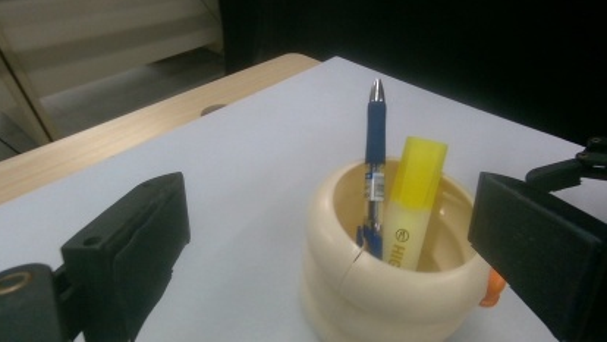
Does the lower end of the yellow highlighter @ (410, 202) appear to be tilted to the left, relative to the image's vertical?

yes

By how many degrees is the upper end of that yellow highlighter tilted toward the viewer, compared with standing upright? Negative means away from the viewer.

-36

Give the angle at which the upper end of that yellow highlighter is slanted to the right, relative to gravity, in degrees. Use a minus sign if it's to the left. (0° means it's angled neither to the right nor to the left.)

-11

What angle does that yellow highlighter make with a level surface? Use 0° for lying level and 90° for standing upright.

53°

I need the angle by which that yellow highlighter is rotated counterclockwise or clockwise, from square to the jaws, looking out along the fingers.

CW by 12°

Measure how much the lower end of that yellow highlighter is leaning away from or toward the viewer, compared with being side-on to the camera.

away by 7°

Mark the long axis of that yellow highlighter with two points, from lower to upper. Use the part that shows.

(395, 266) and (425, 138)

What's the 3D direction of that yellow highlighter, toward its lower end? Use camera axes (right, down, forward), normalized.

x=-0.20, y=0.98, z=0.09

